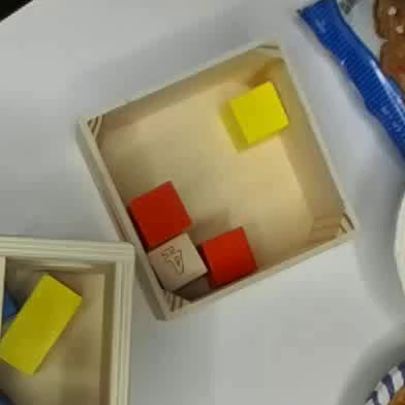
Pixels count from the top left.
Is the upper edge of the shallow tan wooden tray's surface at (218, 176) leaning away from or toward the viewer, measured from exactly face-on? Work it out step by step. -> Normal (right, down, forward): (0.19, -0.16, -0.97)
Result: away from the viewer
